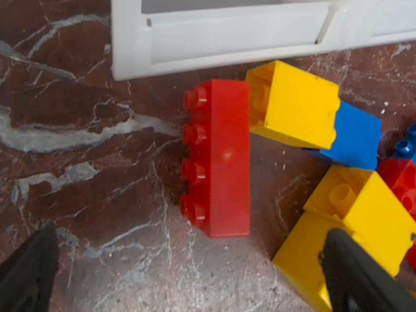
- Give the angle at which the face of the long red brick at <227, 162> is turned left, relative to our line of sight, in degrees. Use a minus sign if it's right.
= -25
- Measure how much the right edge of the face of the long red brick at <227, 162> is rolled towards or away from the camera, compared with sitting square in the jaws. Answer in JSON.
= {"direction": "away", "degrees": 17}
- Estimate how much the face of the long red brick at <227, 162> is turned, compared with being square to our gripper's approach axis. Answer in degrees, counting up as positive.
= 37
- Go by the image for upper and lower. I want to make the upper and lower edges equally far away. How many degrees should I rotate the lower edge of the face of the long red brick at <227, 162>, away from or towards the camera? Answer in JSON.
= {"turn": "towards", "degrees": 6}
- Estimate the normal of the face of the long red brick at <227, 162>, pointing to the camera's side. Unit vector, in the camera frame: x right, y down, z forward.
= [0.36, 0.08, -0.93]
